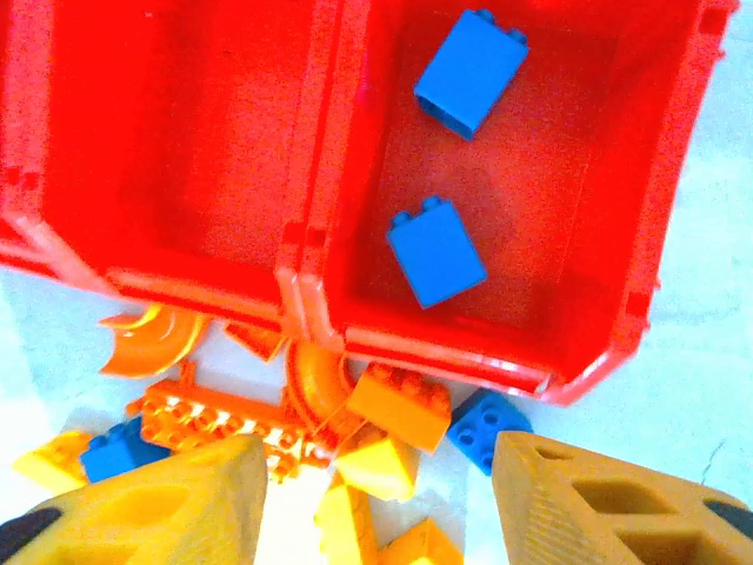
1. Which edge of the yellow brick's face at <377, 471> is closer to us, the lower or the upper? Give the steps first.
Normal (right, down, forward): (-0.20, 0.13, -0.97)
Result: upper
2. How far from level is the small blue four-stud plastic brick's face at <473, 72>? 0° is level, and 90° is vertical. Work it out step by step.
Normal (right, down, forward): (-0.13, 0.14, -0.98)
Up: (-0.16, 0.15, -0.98)
Result: 2 degrees
